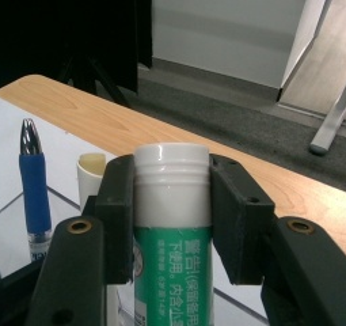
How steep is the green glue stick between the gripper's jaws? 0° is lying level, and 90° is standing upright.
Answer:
39 deg
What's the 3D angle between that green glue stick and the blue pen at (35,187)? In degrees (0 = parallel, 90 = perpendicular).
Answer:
19 deg
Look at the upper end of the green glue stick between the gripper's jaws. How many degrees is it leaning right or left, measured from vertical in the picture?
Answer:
left by 2 deg
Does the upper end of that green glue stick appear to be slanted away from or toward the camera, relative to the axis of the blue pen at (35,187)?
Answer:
away from the camera
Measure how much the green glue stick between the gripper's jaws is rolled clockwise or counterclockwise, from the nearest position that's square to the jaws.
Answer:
counterclockwise by 2 deg
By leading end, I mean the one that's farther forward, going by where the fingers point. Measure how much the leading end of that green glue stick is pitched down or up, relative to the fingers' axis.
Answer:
up by 65 deg
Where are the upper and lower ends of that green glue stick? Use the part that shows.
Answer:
(168,142) and (176,325)
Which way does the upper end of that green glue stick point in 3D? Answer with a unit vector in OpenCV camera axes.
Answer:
x=-0.05, y=-0.99, z=0.13
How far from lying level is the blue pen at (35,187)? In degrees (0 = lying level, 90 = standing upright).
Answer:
58 deg
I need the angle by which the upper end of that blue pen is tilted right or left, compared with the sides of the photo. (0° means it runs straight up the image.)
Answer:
left by 6 deg
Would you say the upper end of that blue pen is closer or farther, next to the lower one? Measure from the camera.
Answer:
closer
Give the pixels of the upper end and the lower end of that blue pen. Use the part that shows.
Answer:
(28,118) and (42,258)
